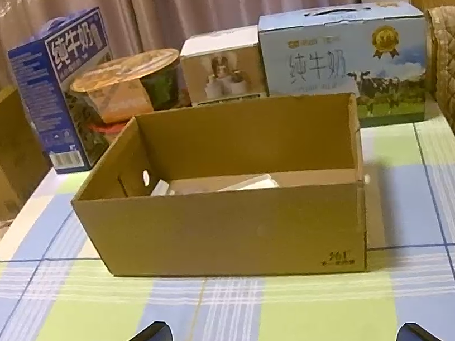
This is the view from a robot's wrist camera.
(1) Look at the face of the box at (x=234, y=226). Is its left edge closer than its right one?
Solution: Nope.
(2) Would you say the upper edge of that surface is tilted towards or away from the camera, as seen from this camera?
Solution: Towards.
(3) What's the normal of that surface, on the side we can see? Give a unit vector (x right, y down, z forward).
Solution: [-0.19, 0.58, -0.79]
